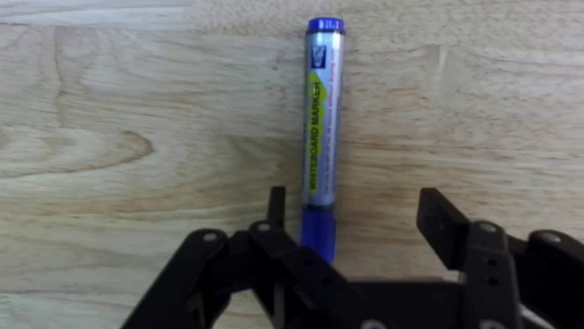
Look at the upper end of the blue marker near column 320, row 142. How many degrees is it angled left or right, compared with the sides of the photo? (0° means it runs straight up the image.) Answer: right by 2°
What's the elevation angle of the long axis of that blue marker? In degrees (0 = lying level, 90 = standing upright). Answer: 1°
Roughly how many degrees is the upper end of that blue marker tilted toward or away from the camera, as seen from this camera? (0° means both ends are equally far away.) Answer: toward by 11°
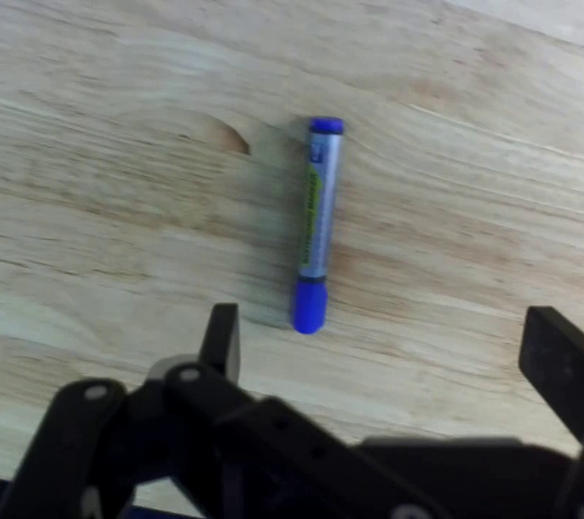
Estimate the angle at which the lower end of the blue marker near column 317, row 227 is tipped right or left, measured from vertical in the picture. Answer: left by 6°
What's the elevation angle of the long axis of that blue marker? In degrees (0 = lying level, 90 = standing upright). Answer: 1°
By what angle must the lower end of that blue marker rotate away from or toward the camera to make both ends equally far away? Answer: turn it toward the camera by 19°
